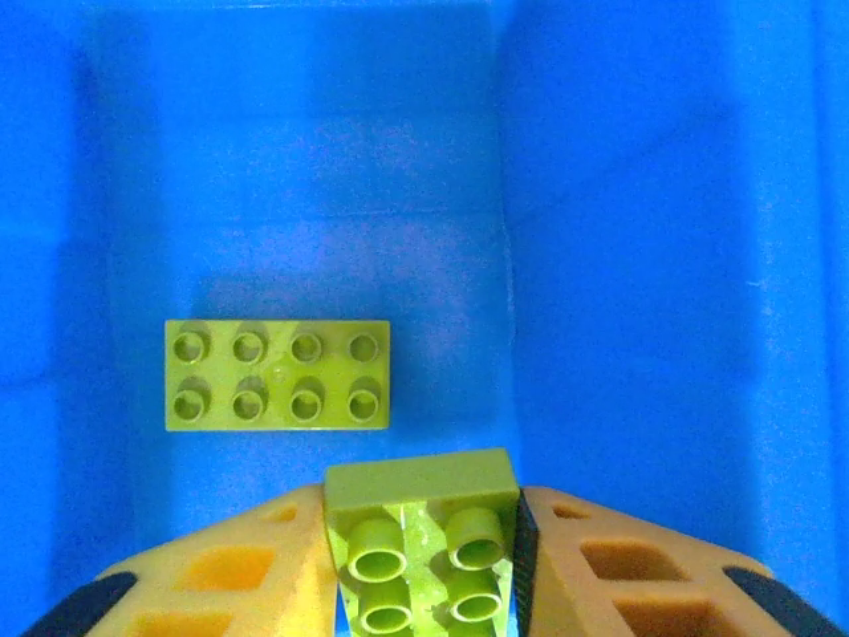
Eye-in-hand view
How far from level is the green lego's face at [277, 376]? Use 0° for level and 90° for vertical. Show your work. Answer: Normal (right, down, forward): (0.09, -0.07, -0.99)
Up: (0.09, 0.01, -1.00)
Result: 4 deg
